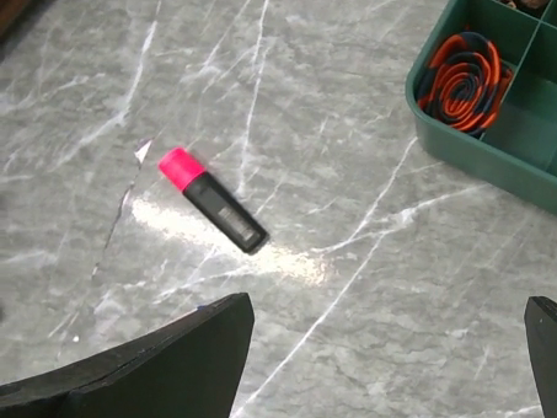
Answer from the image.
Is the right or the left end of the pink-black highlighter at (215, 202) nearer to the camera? Right
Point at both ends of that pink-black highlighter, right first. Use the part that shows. (260, 246) and (166, 154)
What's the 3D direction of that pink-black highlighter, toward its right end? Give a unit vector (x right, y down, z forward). (0.68, 0.67, -0.29)
